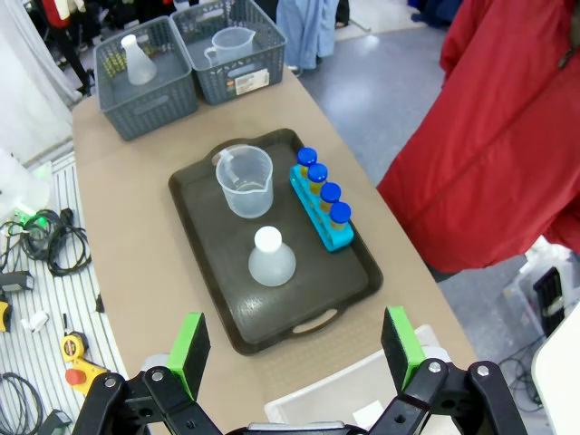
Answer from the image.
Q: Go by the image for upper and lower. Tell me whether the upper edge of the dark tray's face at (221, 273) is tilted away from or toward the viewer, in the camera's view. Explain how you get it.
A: Normal (right, down, forward): (0.00, -0.41, -0.91)
Result: Away
